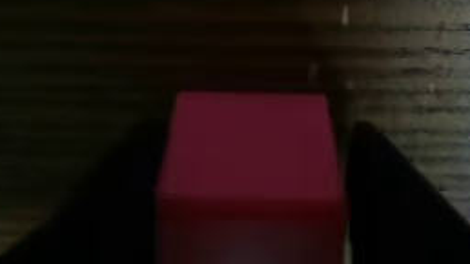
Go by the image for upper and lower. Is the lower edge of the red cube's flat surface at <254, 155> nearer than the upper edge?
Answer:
Yes
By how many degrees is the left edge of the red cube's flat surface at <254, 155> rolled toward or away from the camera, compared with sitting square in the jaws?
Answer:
1 degree toward
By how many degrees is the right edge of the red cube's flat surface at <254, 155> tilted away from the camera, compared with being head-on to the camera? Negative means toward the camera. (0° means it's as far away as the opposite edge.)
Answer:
0
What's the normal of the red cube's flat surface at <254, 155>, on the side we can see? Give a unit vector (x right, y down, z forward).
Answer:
[-0.01, -0.78, -0.62]
